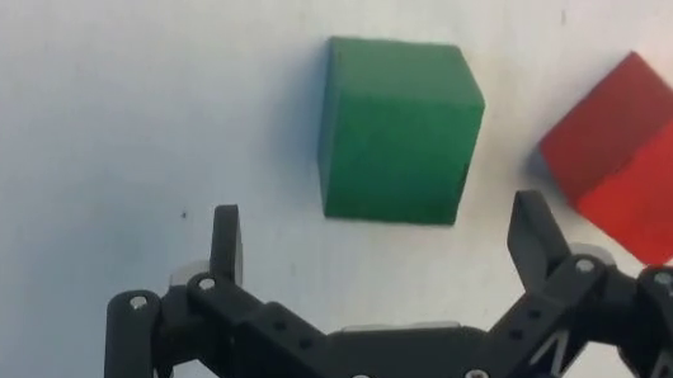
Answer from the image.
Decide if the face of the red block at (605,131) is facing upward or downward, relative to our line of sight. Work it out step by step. Normal (right, down, forward): (-0.76, -0.50, -0.42)
Result: up
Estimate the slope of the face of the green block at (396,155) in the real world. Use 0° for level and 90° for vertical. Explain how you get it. Normal (right, down, forward): (0.02, 0.48, -0.88)
Up: (0.06, 0.49, -0.87)
Result: 2°
